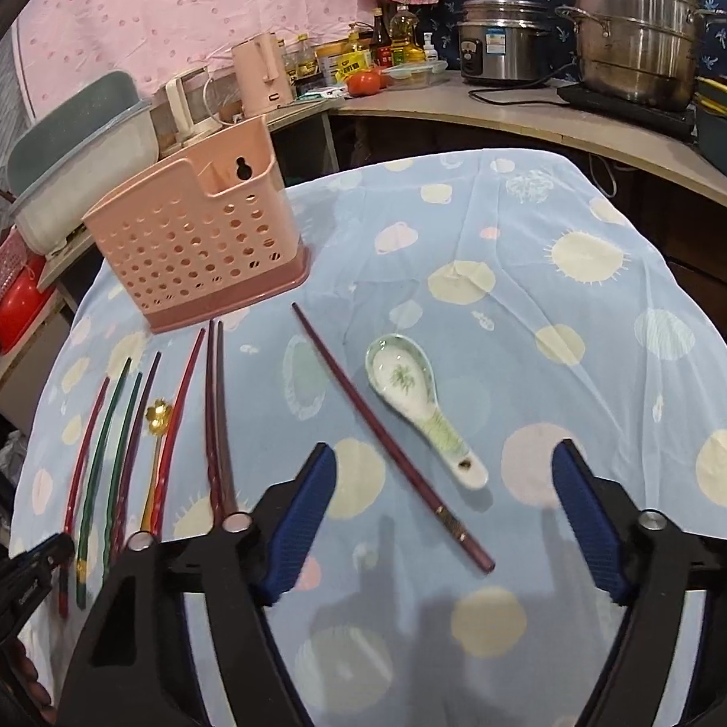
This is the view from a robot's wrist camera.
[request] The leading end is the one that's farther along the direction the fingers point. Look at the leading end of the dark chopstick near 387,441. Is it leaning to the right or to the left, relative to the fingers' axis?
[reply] To the left
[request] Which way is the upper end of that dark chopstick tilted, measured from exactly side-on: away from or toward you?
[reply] Away from me
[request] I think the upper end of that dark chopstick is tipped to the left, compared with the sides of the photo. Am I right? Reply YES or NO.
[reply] YES
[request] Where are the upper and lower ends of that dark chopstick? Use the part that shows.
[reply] 293,303 and 492,570
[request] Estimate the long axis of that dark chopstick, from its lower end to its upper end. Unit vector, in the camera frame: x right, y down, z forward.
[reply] x=-0.47, y=-0.60, z=0.65
